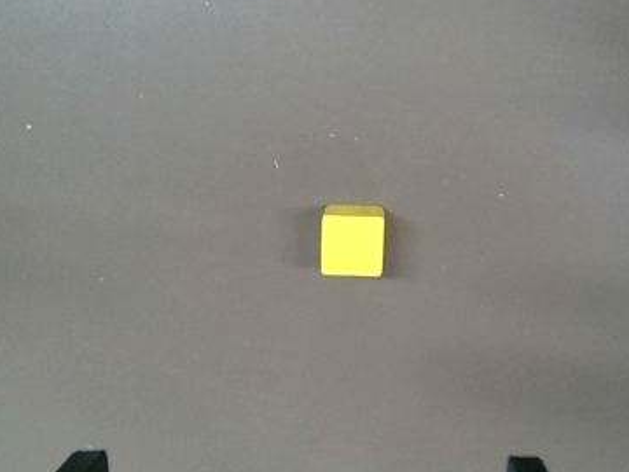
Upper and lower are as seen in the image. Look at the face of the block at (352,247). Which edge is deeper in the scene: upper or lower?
The lower edge

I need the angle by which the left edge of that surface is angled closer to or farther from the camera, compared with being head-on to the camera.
4 degrees farther from the camera

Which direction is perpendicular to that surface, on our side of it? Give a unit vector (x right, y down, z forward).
x=-0.12, y=0.19, z=-0.97

